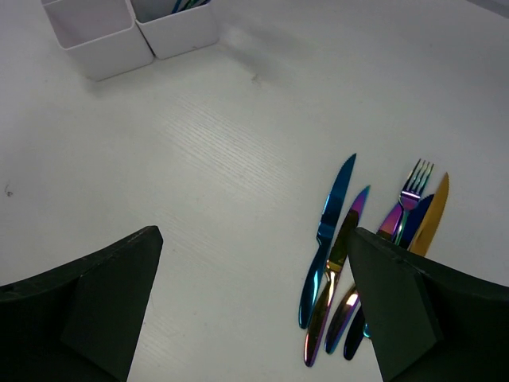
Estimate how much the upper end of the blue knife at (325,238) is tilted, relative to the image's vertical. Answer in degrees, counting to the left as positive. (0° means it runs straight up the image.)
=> -16
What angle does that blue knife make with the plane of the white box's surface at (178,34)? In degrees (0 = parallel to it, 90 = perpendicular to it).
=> 53°.
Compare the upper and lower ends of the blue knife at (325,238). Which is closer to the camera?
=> Lower.
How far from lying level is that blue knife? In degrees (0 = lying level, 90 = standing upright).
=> 0°.
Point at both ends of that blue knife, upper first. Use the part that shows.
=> (349,152) and (299,327)
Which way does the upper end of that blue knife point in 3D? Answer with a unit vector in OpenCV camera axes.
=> x=0.32, y=-0.93, z=0.20
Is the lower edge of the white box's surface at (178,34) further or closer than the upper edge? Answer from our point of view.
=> Further.
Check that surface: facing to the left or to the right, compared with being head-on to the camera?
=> Right.
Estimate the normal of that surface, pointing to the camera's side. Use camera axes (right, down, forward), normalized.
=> x=0.32, y=0.93, z=-0.20
